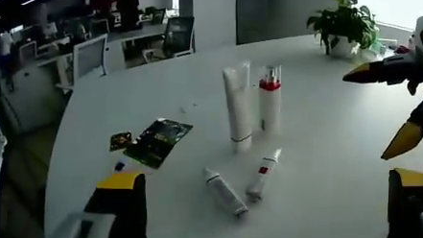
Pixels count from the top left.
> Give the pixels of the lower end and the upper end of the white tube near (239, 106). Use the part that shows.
(242, 151) and (236, 62)
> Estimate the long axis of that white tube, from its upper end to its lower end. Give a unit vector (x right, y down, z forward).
x=0.12, y=0.85, z=0.51
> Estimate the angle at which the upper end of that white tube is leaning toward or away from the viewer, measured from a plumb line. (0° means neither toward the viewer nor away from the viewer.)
Away by 1°.
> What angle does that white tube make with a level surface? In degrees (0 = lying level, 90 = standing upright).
89°.
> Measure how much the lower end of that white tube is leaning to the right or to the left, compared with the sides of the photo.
Right by 4°.
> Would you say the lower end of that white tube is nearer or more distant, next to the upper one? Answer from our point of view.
More distant.
